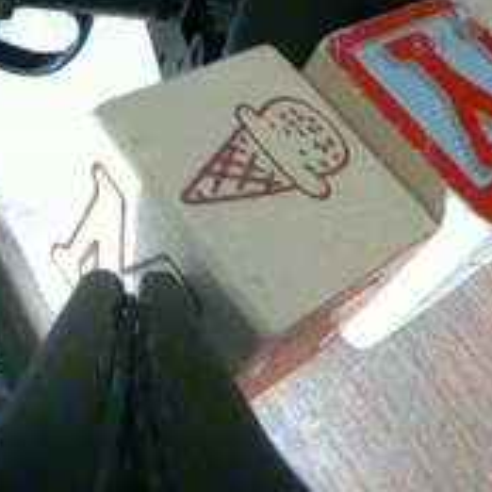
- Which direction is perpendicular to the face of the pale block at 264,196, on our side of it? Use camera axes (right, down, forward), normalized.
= (0.41, -0.49, -0.77)
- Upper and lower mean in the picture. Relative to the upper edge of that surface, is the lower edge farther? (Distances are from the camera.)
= No.
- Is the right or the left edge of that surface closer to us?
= Left.
